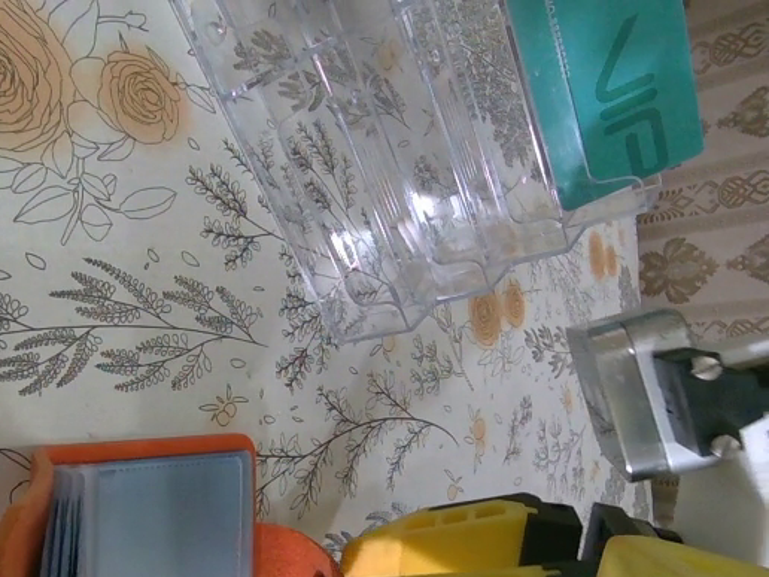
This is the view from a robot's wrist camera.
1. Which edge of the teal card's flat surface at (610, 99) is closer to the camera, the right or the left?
Left
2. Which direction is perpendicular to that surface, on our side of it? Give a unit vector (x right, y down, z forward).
x=0.16, y=0.28, z=-0.95
